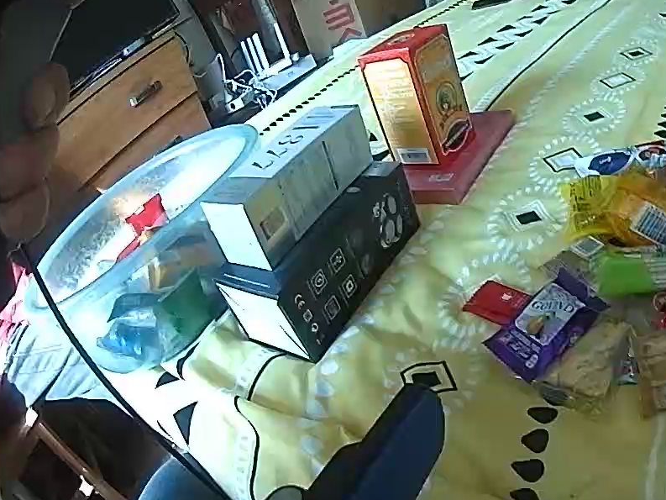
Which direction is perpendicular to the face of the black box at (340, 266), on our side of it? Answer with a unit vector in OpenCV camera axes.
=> (0.70, 0.07, -0.71)
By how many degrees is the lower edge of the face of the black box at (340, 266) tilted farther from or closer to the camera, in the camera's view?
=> farther by 7 degrees
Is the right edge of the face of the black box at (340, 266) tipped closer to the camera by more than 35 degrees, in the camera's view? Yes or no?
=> no
